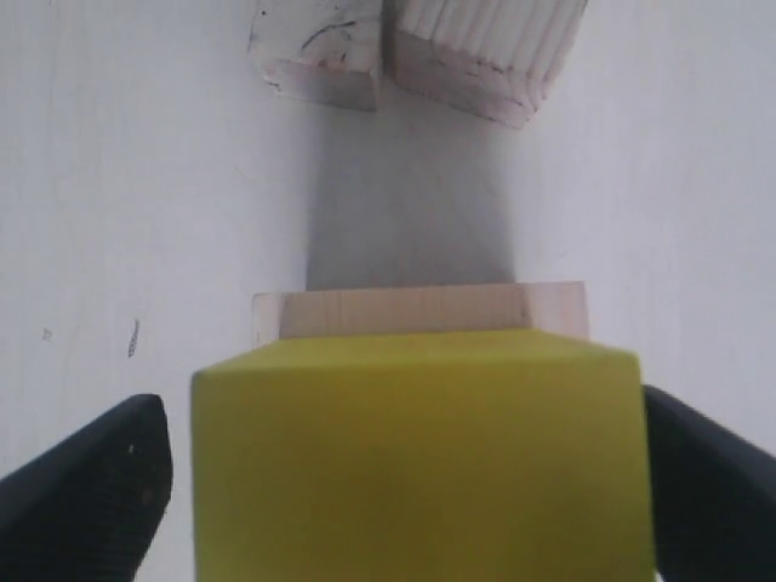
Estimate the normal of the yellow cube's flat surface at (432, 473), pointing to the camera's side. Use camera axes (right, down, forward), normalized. (0.01, -0.04, -1.00)
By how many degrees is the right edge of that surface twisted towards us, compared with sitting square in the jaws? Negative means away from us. 1
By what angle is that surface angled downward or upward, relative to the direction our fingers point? Upward by 25 deg
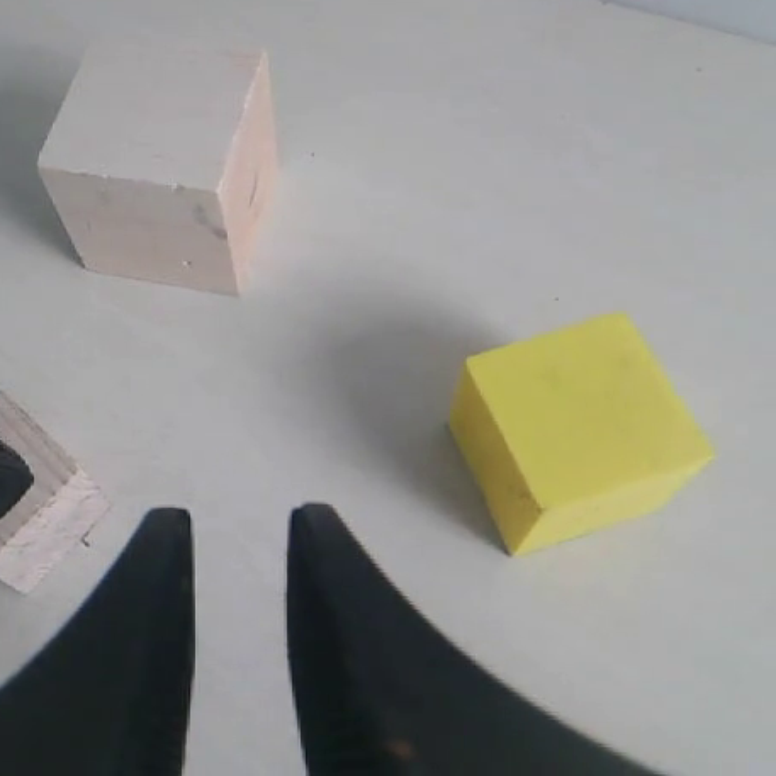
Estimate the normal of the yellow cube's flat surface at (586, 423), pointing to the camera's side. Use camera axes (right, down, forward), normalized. (0.03, -0.41, -0.91)
